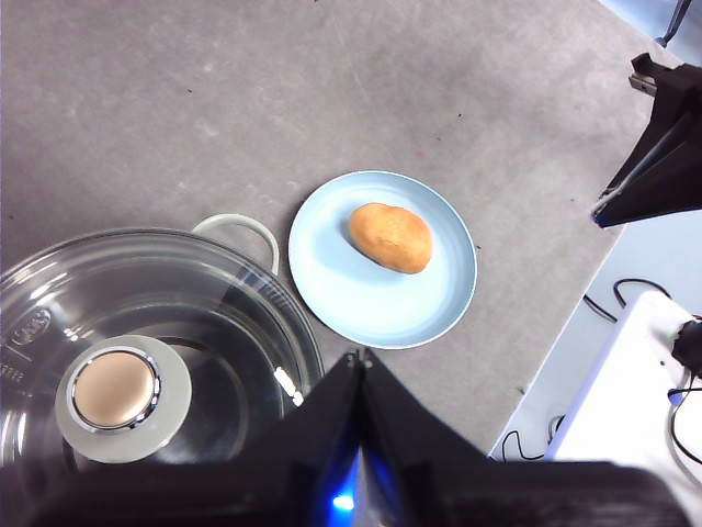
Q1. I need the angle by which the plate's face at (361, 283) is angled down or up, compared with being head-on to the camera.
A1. 19° up.

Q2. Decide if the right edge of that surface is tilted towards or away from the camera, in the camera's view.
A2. Away.

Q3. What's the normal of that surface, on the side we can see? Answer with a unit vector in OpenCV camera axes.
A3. x=0.18, y=-0.36, z=-0.92

